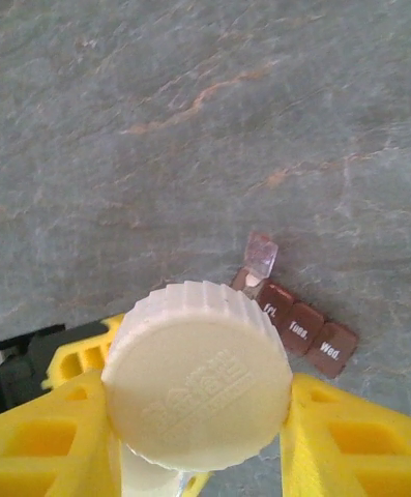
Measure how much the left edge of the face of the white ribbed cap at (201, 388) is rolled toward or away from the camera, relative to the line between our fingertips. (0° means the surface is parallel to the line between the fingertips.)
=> toward the camera by 1°
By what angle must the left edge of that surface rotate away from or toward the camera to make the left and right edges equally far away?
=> turn it away from the camera by 1°
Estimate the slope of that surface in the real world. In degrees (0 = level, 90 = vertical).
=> 31°
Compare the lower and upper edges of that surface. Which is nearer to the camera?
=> the upper edge
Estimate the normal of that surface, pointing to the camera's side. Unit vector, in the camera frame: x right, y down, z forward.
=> x=0.02, y=0.24, z=-0.97
